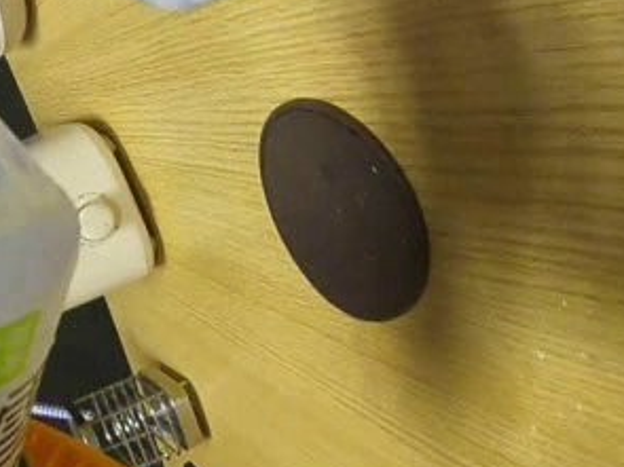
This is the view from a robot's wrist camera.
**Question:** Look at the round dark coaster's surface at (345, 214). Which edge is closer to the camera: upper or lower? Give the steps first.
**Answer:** Normal (right, down, forward): [-0.70, 0.49, -0.52]
Result: the upper edge

